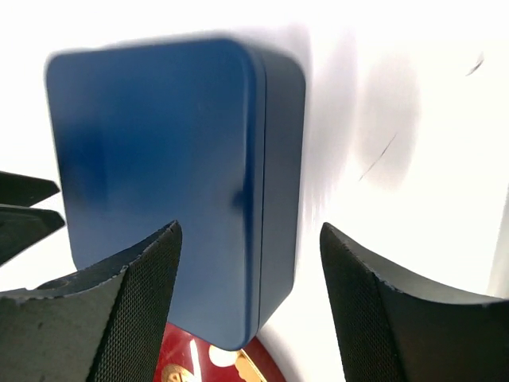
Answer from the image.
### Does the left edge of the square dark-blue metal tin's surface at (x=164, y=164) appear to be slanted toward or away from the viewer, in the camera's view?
away from the viewer

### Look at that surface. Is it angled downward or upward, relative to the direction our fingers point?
upward

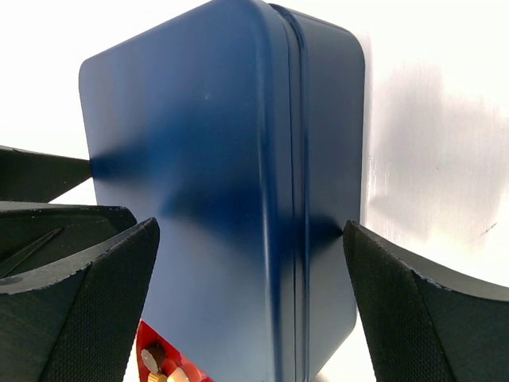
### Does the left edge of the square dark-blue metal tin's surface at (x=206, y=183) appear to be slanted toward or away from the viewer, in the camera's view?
away from the viewer

